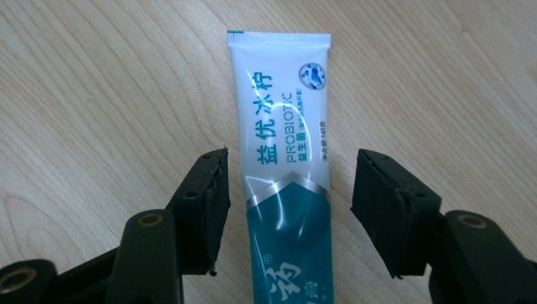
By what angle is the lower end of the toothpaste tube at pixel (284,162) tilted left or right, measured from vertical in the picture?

right by 3°

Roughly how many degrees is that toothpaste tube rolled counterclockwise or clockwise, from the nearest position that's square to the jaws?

counterclockwise by 3°

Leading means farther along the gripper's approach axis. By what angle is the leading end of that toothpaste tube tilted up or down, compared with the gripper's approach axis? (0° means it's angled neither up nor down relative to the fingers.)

up by 63°

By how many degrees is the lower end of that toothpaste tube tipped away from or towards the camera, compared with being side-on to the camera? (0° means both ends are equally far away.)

towards the camera by 8°

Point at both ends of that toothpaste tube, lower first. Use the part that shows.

(292,303) and (277,27)

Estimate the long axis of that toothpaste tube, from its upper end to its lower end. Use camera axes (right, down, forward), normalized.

x=0.04, y=0.99, z=-0.15

